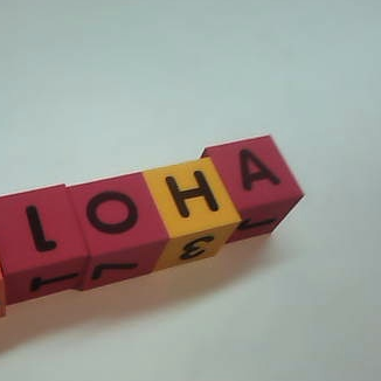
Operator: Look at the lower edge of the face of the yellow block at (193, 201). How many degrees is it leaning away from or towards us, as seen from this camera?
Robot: 32° towards.
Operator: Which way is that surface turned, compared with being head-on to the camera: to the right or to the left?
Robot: Right.
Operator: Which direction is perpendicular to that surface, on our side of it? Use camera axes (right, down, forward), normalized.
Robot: [0.28, -0.53, -0.80]
